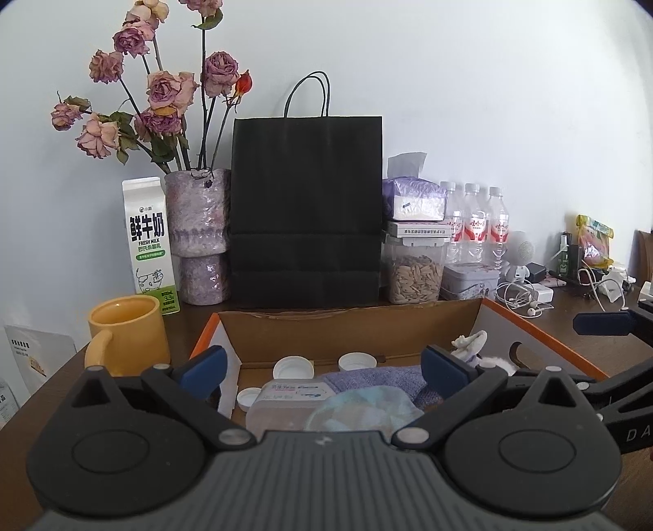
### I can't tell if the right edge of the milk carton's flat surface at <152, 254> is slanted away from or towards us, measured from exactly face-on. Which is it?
away

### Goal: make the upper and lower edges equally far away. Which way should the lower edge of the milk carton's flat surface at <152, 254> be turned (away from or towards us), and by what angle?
turn it towards us by 8 degrees

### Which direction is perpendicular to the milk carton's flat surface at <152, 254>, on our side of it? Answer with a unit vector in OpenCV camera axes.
(0.67, 0.17, -0.73)

